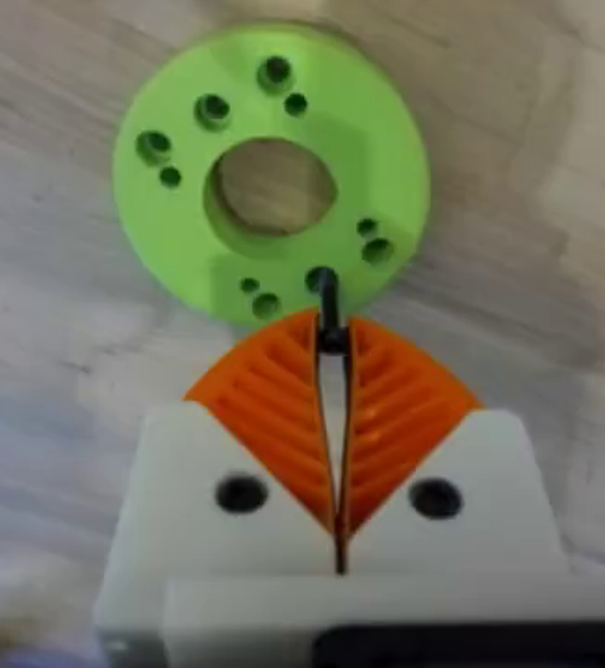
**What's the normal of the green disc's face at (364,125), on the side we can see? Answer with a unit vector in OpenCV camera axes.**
(-0.02, 0.55, -0.84)

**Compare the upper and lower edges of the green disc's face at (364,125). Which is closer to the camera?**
The upper edge

